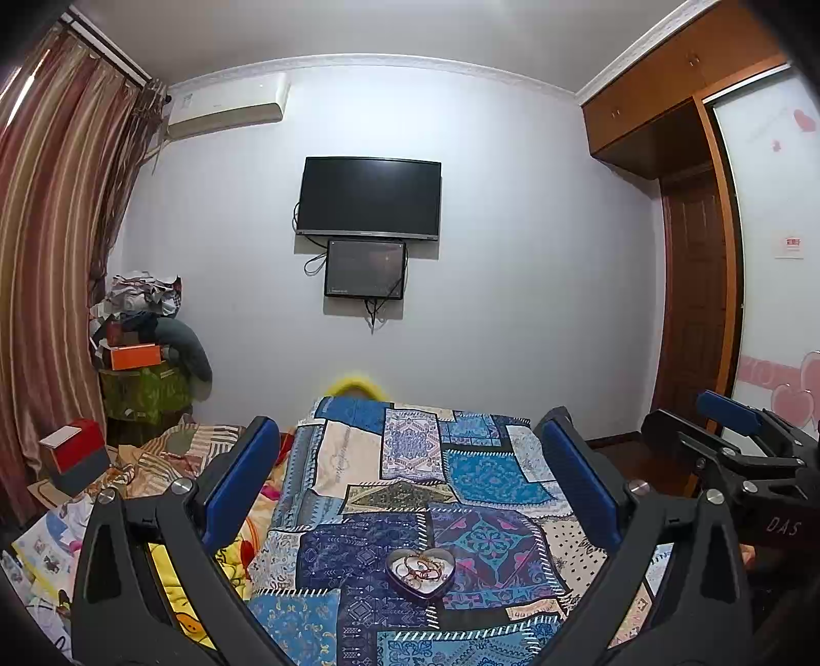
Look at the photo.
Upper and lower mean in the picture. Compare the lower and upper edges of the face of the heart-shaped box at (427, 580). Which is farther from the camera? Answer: The upper edge.
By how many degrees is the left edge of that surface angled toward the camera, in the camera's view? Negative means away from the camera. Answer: 8
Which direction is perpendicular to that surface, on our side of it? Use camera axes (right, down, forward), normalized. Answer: x=0.07, y=-1.00, z=0.06
